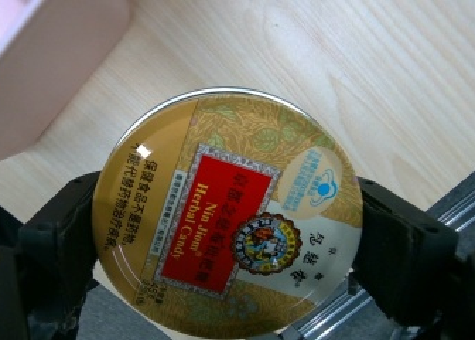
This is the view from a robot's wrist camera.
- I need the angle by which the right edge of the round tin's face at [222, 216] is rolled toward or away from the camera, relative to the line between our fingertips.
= 2 degrees toward
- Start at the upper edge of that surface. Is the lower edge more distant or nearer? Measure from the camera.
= More distant
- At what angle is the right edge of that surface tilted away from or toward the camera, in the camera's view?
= 5 degrees away
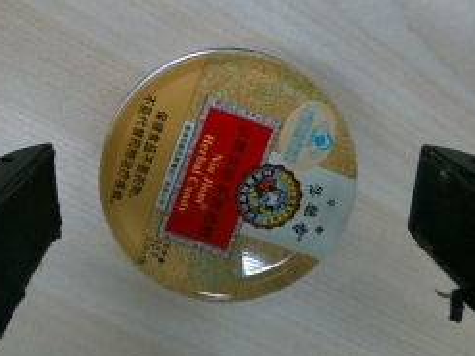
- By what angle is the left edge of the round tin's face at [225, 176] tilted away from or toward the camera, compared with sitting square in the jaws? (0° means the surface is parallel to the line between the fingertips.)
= 3 degrees toward
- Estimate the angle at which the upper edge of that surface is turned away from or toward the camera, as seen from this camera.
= 15 degrees toward
